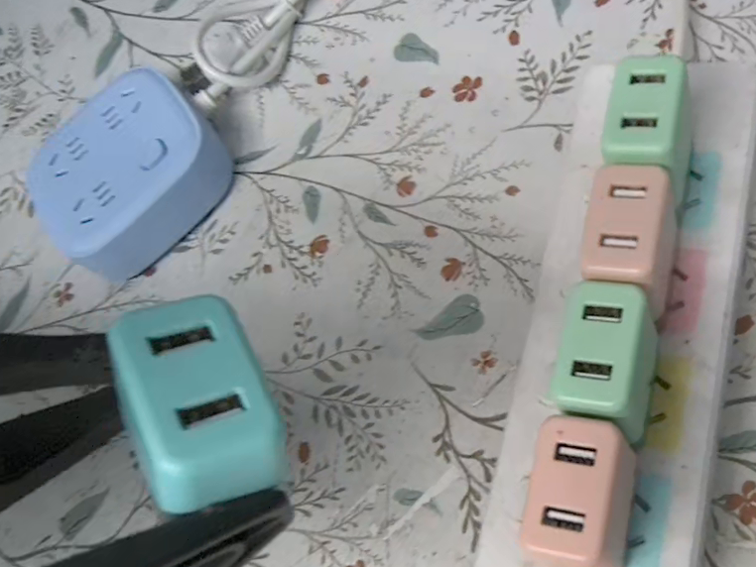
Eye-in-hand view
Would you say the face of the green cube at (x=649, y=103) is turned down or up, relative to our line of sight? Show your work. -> Normal (right, down, forward): (-0.43, -0.47, -0.77)
Result: Up
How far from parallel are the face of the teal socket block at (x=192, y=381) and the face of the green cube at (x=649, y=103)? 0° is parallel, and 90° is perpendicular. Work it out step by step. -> Normal (right, down, forward): (0.09, -0.67, -0.73)
Other normal: (-0.43, -0.47, -0.77)
Result: 33 degrees
